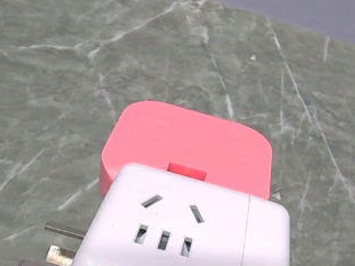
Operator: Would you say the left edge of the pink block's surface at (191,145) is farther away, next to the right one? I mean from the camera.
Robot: No
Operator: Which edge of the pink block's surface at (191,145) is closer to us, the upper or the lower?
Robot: Lower
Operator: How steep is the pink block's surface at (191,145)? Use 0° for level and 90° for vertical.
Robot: 11 deg
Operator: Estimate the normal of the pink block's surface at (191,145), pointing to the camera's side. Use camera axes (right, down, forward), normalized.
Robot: (0.16, -0.78, -0.60)
